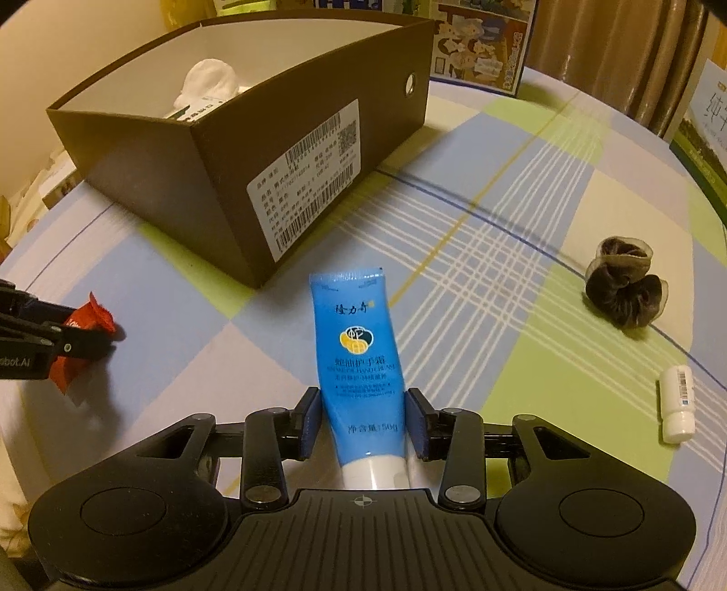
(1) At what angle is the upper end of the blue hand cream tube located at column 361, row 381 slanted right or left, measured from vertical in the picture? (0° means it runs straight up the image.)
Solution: 8° left
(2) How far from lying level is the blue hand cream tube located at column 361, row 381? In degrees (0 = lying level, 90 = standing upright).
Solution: 16°
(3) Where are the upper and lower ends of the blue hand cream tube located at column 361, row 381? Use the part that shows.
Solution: column 345, row 269 and column 377, row 493
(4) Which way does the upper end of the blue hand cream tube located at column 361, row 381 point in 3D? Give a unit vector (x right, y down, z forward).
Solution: [-0.14, -0.95, 0.29]
